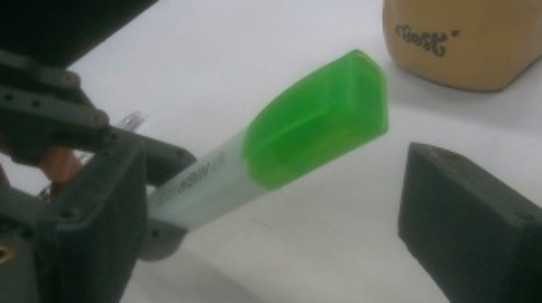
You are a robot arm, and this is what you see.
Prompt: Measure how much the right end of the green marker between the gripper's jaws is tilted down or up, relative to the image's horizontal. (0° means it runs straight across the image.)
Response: 31° up.

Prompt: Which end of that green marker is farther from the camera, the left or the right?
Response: Left.

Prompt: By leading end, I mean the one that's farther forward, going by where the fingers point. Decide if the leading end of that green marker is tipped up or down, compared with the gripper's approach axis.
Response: Down.

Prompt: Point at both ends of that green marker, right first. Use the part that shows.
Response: (387, 80) and (154, 221)

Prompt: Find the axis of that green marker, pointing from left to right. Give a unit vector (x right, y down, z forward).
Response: [0.65, -0.39, -0.66]

